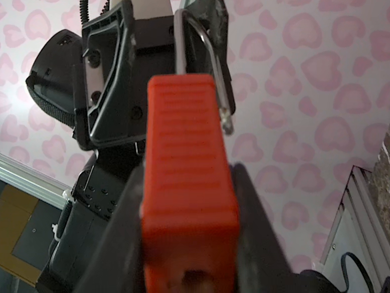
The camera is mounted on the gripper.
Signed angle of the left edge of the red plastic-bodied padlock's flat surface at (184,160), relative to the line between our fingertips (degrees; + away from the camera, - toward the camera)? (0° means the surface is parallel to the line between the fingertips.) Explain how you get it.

Normal (right, down, forward): x=-0.03, y=-0.66, z=-0.75
Line between the fingertips: x=1.00, y=-0.01, z=0.03
Result: 2

